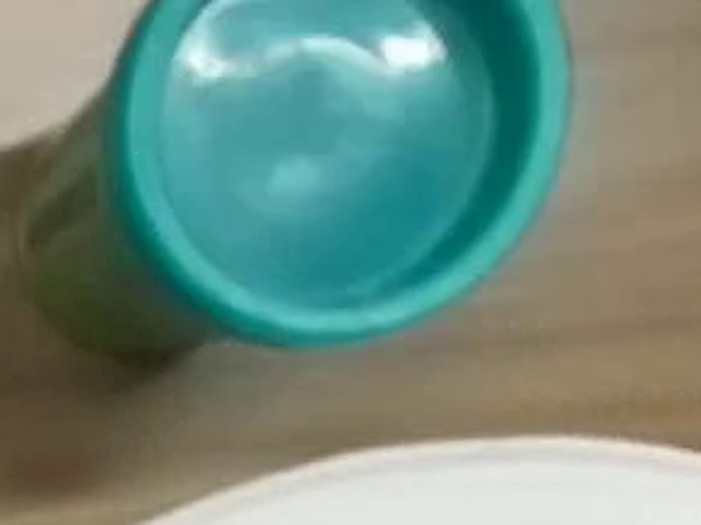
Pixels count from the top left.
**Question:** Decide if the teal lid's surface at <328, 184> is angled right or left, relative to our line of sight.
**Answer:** Right

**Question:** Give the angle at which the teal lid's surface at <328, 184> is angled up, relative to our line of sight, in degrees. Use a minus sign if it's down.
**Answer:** 12

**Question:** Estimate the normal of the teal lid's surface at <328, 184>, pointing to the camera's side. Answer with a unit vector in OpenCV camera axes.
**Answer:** (0.47, -0.15, -0.87)

